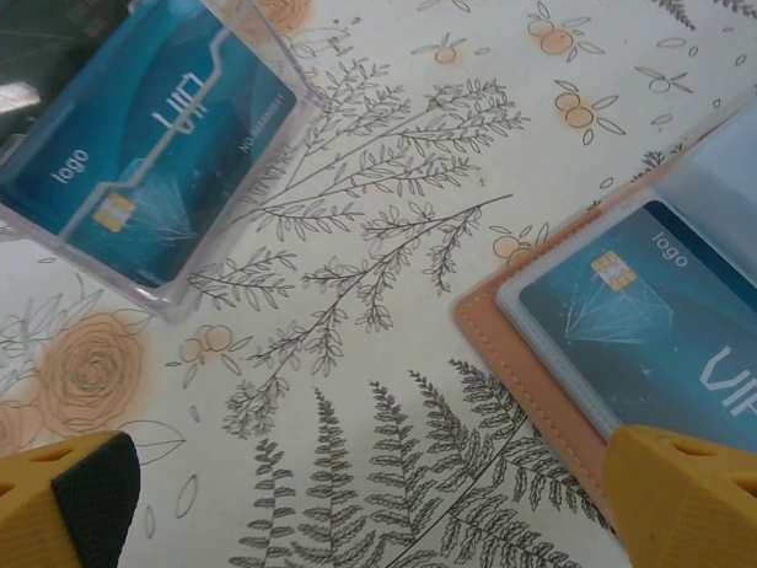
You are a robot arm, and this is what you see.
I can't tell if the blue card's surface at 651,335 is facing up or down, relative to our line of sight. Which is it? up
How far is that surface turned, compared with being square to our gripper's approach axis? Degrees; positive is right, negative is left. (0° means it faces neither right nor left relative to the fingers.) -11
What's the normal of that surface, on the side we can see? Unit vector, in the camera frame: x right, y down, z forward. x=-0.13, y=-0.31, z=-0.94
